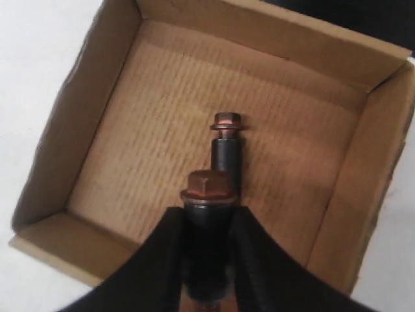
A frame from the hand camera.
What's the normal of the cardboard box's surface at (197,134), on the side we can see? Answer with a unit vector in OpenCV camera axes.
[-0.08, -0.06, -0.99]
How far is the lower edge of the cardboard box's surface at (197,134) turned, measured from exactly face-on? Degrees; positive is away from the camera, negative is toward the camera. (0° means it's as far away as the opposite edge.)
-7
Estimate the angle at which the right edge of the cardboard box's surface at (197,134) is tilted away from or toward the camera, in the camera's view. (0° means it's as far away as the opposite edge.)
toward by 7°
